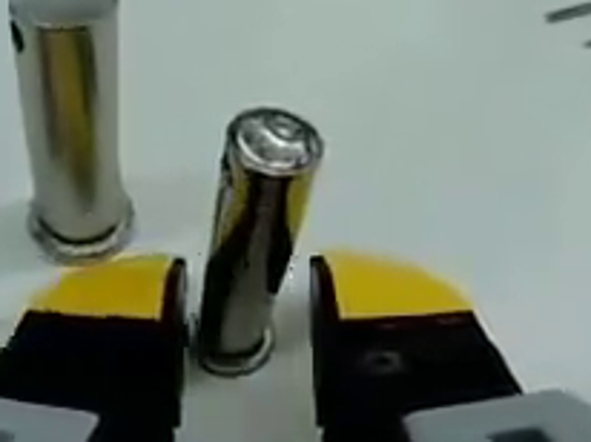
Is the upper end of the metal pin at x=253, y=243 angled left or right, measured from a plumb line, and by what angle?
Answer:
0 degrees
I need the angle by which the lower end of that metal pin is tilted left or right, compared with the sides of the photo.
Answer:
left by 13 degrees
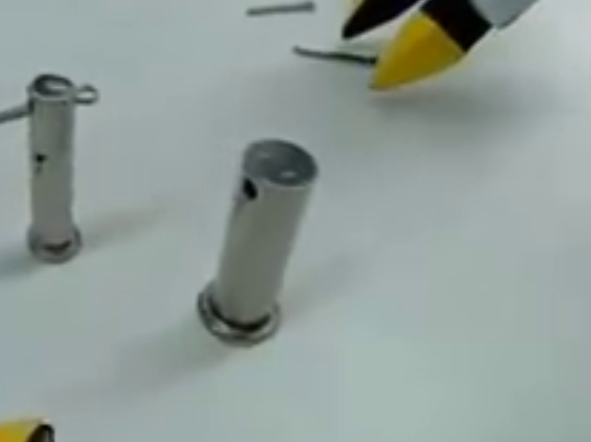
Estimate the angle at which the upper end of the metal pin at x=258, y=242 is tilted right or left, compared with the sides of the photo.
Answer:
right by 17 degrees
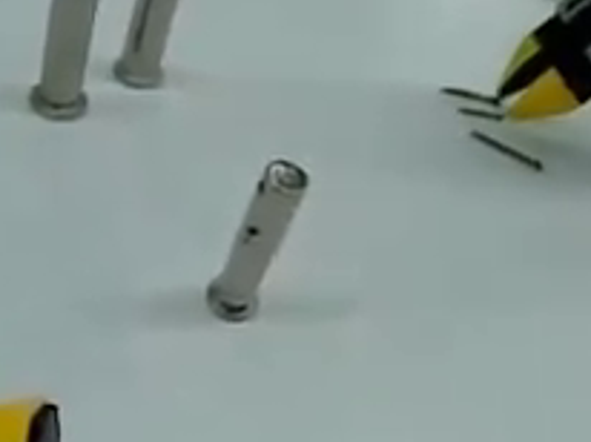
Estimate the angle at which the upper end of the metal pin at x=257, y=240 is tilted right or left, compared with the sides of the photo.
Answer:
right by 24 degrees
